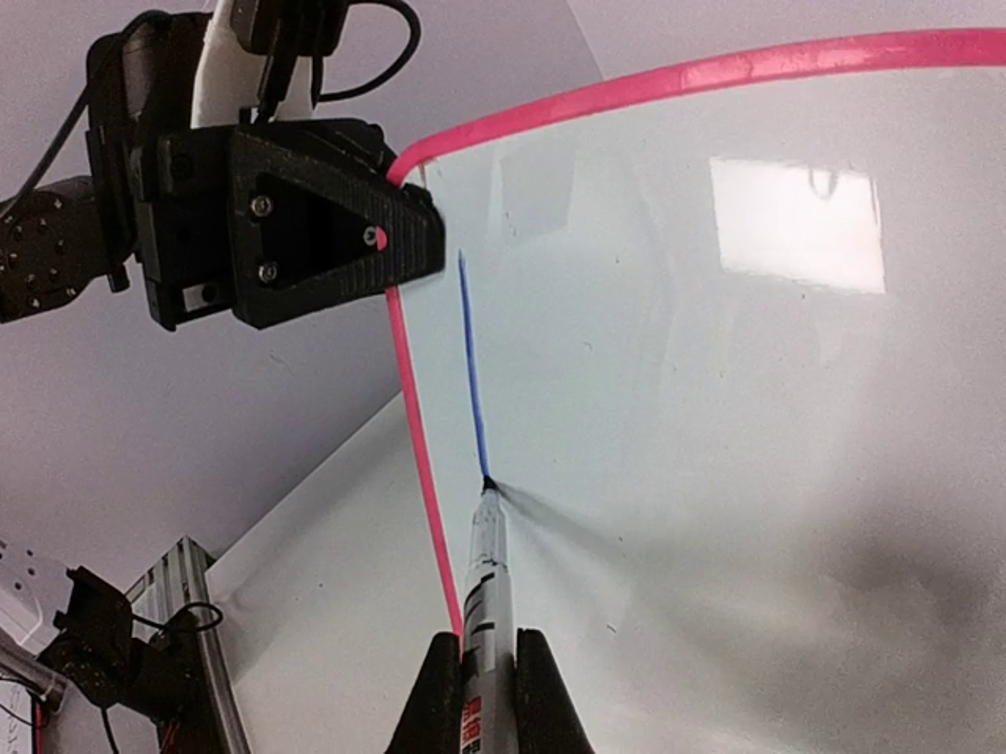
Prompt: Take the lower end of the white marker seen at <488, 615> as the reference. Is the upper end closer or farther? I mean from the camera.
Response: farther

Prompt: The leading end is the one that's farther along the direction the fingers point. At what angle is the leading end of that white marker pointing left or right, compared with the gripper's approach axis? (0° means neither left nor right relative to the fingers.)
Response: 0 degrees

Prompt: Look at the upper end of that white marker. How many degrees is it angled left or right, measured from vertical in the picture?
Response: 0 degrees

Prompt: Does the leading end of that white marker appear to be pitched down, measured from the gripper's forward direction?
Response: yes

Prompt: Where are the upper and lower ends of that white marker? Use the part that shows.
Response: <489, 478> and <488, 753>

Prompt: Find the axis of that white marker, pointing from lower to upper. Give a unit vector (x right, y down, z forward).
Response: x=-0.02, y=-0.29, z=0.96

